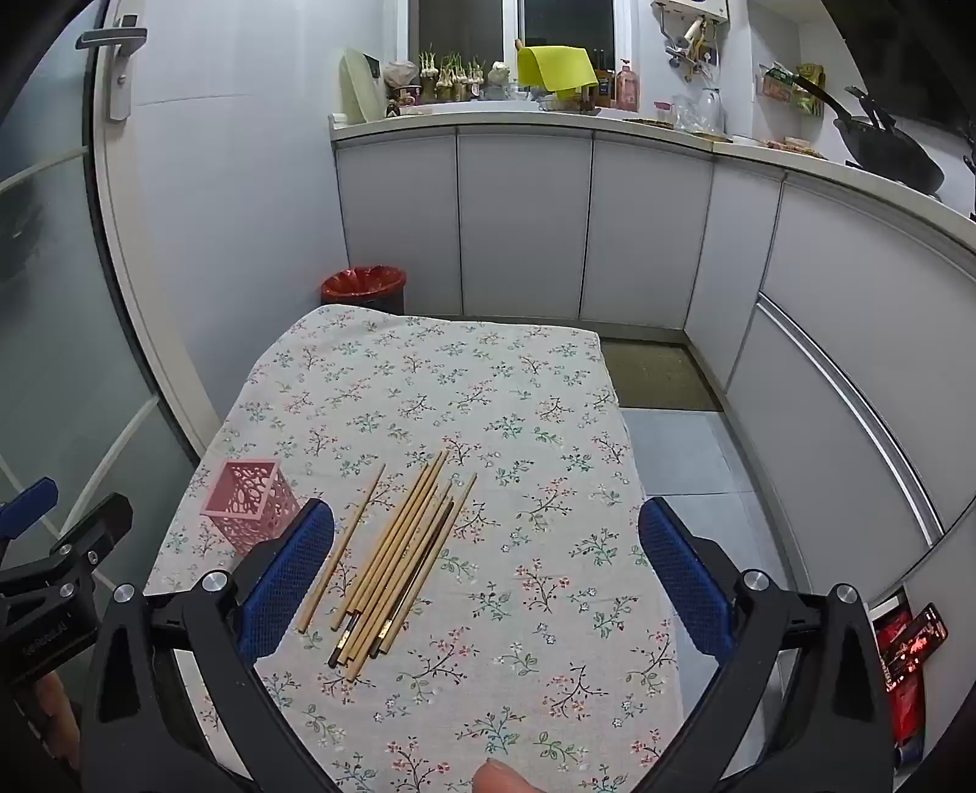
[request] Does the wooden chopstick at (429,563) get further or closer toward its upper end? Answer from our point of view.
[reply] Further
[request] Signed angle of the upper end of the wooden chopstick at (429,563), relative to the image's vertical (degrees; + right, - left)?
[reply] 28
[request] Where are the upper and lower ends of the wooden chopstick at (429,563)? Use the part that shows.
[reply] (475,472) and (381,651)
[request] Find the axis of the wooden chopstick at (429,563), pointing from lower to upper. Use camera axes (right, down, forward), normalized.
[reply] (0.34, -0.58, 0.74)
